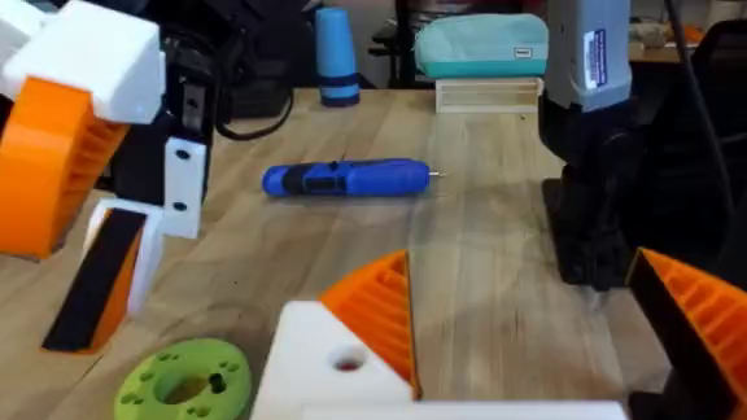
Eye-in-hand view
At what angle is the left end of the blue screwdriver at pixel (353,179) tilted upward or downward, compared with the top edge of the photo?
Downward by 1°
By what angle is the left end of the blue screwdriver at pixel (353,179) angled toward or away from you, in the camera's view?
Away from me by 11°
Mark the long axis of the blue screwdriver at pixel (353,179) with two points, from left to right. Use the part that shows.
(262,181) and (440,177)
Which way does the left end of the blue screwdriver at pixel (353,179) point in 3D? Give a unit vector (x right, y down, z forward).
(-0.99, 0.02, 0.15)
